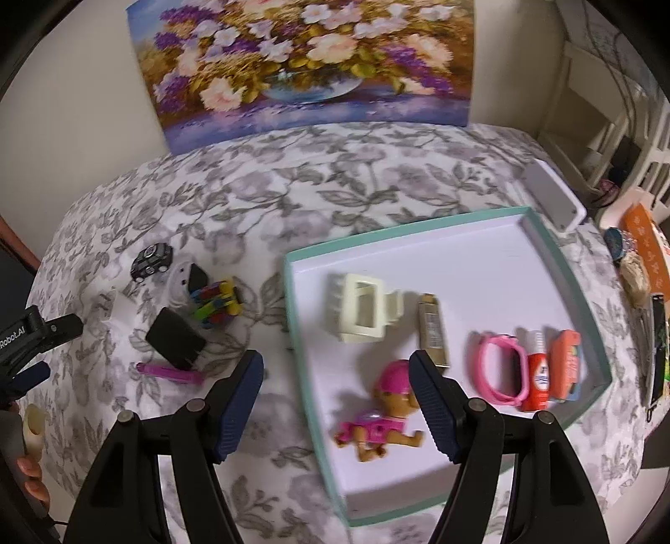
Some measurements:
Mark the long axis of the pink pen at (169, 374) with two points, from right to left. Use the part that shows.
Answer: (204, 380) and (136, 366)
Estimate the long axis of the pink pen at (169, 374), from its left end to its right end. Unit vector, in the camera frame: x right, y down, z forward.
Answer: x=1.00, y=0.02, z=0.02
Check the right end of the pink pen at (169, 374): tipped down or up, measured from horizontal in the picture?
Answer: Down.
